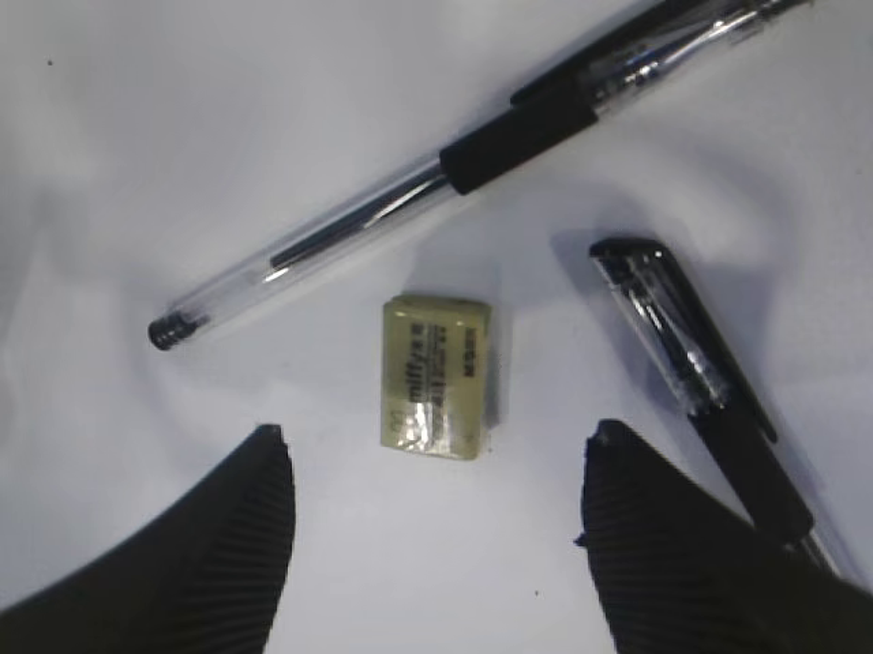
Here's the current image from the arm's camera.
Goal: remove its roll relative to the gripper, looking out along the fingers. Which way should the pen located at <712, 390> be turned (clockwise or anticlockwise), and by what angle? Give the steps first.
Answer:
Ends: upper <621, 229>; lower <818, 579>
Axis, lower to upper (right, down, forward): (-0.50, -0.86, -0.08)
Fingers: (-0.02, -0.45, 0.89)
Result: Turn it 32 deg clockwise.
